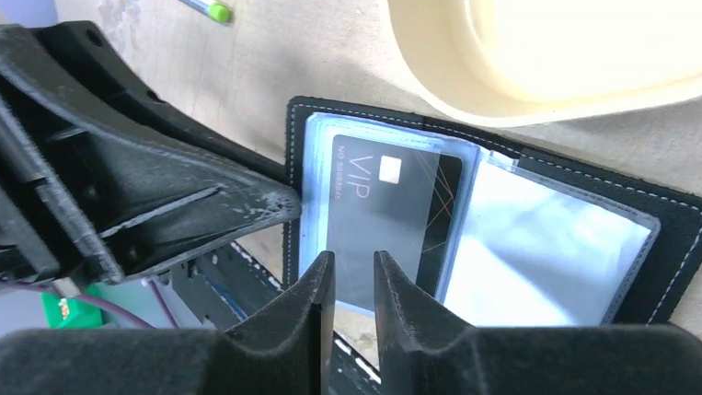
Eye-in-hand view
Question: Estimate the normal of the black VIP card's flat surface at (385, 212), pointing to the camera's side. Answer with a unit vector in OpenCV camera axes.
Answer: [-0.33, 0.33, -0.88]

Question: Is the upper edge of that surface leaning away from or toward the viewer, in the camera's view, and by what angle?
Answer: 22° toward

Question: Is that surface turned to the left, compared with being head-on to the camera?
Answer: Yes

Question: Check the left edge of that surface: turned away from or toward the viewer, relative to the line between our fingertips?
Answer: Away

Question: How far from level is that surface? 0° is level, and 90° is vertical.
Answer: 25°

